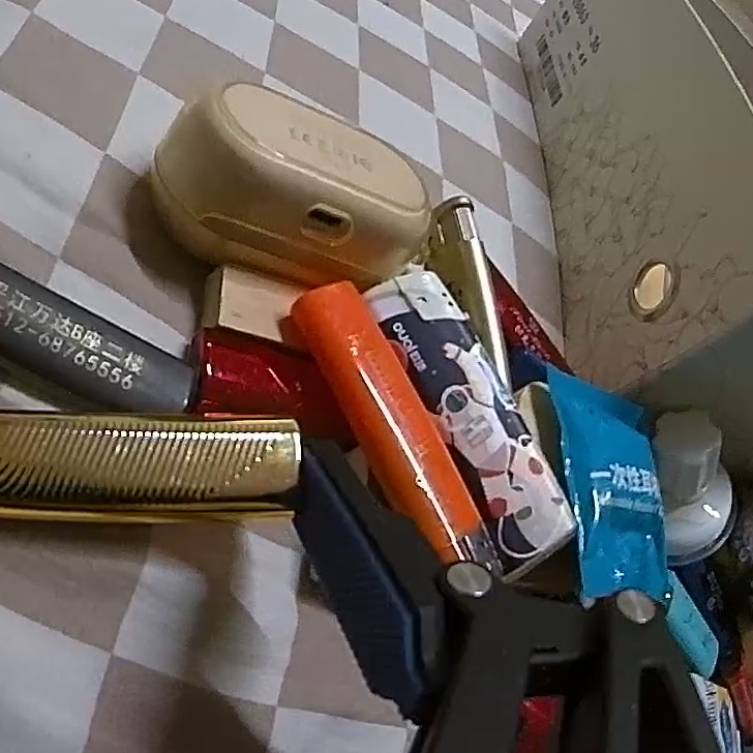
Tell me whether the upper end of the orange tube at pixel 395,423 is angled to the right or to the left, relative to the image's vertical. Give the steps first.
Ends: upper 313,286; lower 469,564
Result: left
